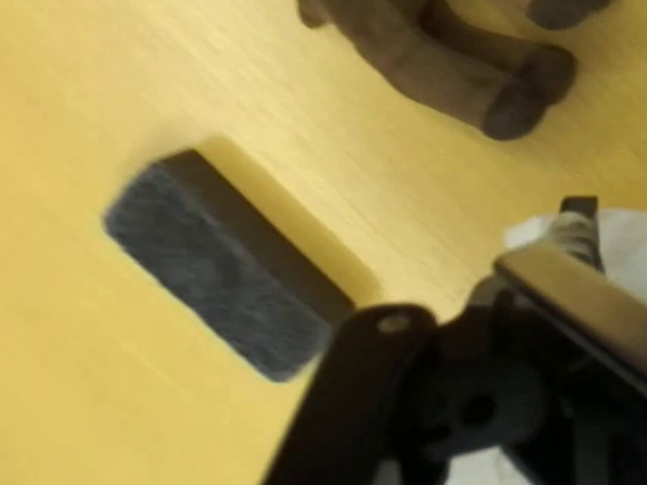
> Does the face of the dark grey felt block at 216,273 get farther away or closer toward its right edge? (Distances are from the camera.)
closer
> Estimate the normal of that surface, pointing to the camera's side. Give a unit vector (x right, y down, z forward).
x=-0.44, y=0.38, z=-0.81
